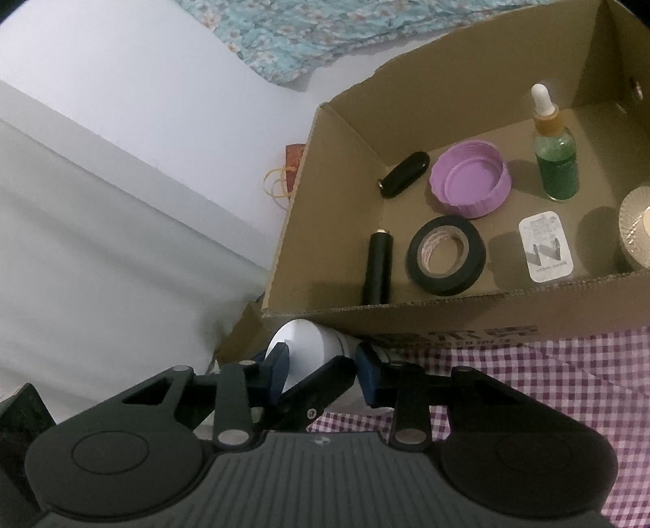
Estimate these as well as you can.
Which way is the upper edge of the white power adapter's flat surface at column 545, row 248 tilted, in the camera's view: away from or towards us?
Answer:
away
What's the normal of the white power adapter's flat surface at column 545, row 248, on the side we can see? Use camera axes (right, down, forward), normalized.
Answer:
[-0.70, -0.33, -0.63]
